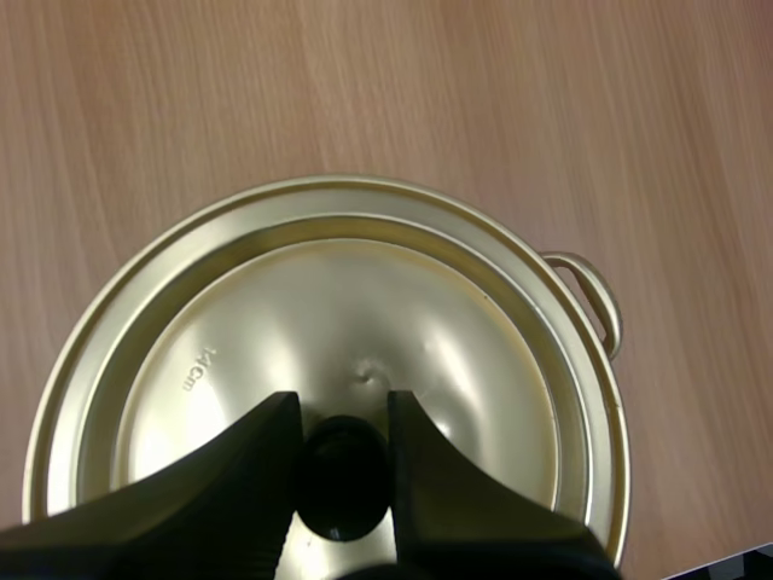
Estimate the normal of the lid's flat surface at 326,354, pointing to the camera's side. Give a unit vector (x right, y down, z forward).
x=0.08, y=-0.13, z=-0.99
